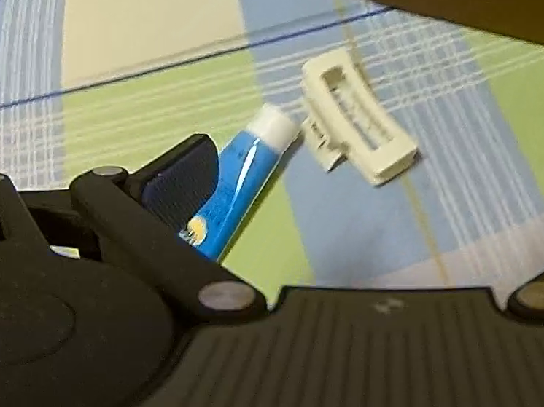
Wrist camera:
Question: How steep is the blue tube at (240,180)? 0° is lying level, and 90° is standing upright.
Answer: 9 degrees

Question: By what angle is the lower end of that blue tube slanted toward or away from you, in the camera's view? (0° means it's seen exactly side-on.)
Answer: Away by 1 degree

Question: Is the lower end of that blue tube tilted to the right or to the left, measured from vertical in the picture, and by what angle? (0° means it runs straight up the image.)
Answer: Left by 28 degrees

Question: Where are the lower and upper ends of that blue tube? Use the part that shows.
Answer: (202,253) and (280,108)

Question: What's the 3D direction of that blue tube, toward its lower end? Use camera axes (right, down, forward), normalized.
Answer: (-0.47, 0.88, 0.02)

